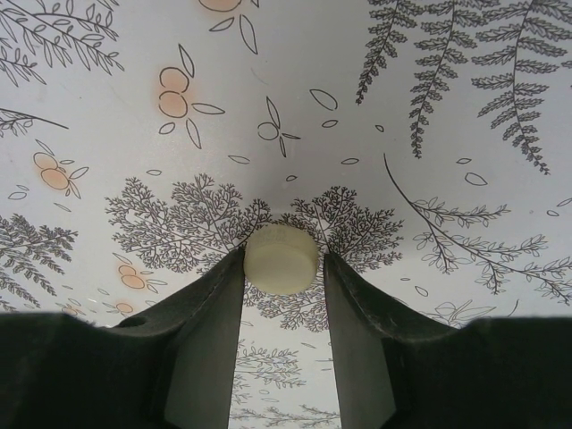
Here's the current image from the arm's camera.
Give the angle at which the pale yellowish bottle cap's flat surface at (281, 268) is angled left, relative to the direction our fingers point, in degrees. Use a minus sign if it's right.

4

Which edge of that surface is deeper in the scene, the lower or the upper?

Lower

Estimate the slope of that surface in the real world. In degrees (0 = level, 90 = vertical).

7°

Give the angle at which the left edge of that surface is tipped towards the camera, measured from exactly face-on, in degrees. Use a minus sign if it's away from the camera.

-6

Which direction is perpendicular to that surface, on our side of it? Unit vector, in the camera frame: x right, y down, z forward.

x=-0.07, y=0.52, z=-0.85

